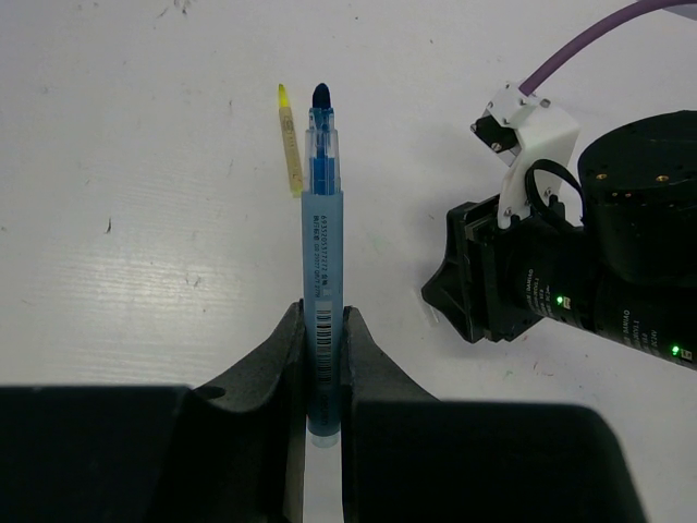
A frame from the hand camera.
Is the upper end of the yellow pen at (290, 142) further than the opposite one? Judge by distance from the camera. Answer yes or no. Yes.
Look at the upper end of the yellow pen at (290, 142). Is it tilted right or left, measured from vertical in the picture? Left.
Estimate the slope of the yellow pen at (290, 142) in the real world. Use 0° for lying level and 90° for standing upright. 1 deg.
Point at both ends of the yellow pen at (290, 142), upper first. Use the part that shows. (280, 84) and (298, 196)
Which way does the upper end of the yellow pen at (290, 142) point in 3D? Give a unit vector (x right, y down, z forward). [-0.17, -0.97, 0.16]
